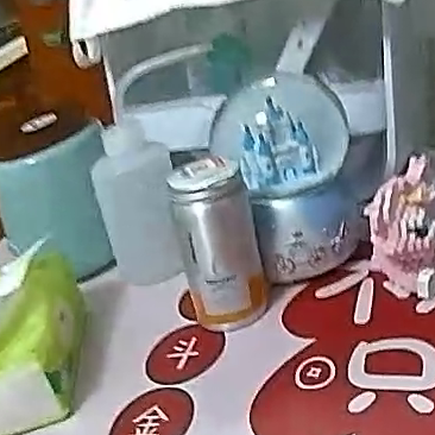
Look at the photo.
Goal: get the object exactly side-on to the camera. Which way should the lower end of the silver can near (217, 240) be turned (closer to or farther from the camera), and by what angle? Turn it closer to the camera by 20°.
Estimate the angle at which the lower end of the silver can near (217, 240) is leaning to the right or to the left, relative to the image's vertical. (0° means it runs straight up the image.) To the right by 12°.
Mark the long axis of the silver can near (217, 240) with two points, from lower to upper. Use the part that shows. (236, 326) and (199, 154)
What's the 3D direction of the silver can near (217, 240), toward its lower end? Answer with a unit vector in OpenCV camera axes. (0.22, 0.93, 0.31)
